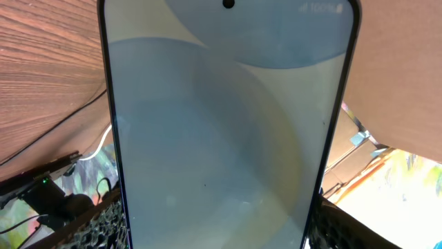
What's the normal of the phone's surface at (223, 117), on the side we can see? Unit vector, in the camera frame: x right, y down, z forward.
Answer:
(-0.05, 0.32, -0.95)
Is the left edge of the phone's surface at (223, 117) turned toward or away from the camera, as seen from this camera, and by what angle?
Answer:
2° away
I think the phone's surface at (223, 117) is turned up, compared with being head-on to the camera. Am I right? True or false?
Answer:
false
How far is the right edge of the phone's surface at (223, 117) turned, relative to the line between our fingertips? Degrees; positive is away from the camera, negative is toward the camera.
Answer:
-2
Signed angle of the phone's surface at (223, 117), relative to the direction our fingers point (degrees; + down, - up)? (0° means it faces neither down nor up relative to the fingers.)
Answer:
-7
